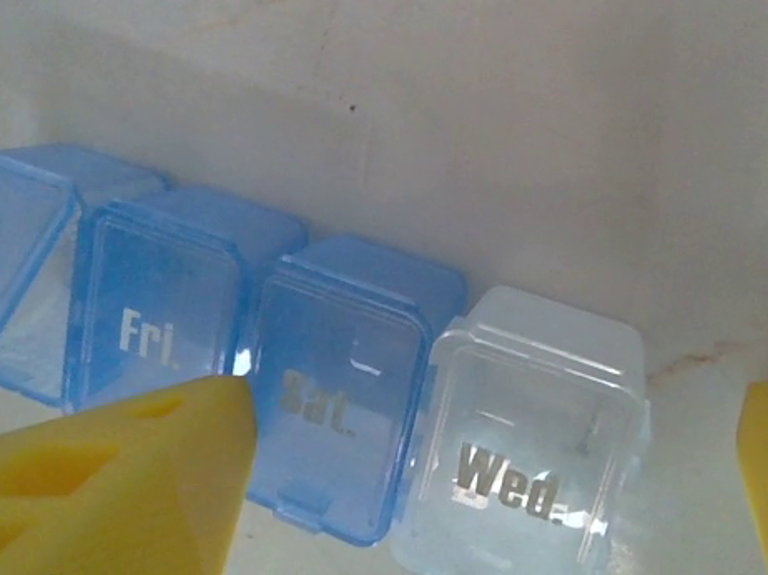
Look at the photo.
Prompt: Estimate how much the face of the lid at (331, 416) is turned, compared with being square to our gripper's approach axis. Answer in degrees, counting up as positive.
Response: 16

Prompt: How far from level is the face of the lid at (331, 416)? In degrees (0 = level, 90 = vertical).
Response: 3°

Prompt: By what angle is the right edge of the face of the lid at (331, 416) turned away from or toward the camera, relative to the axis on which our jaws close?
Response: toward by 10°

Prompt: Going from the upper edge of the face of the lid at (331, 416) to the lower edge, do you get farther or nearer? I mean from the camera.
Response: farther

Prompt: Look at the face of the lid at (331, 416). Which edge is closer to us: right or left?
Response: right

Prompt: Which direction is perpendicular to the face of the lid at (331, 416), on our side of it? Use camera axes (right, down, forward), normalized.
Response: x=-0.33, y=0.34, z=-0.88

